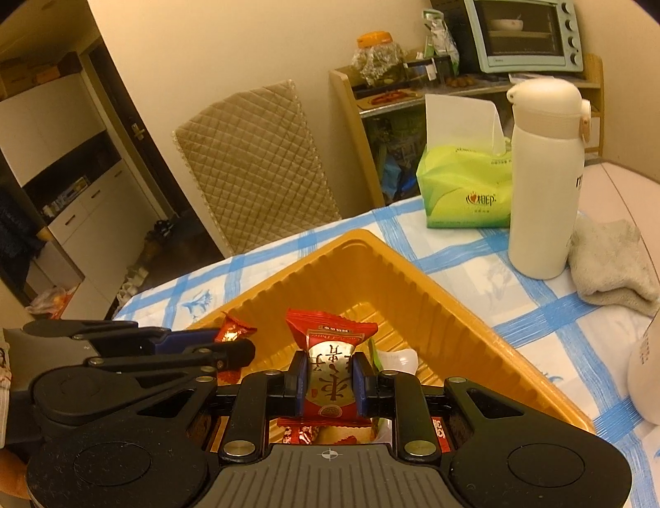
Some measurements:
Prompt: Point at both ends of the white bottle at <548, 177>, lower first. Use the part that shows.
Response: <533, 277> and <547, 77>

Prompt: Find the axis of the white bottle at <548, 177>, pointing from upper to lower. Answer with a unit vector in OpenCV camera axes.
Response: [0.29, 0.75, 0.59]

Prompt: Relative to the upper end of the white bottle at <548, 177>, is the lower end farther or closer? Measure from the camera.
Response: Farther.

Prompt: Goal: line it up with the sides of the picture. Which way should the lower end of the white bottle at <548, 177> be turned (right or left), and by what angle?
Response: Turn it 4 deg right.

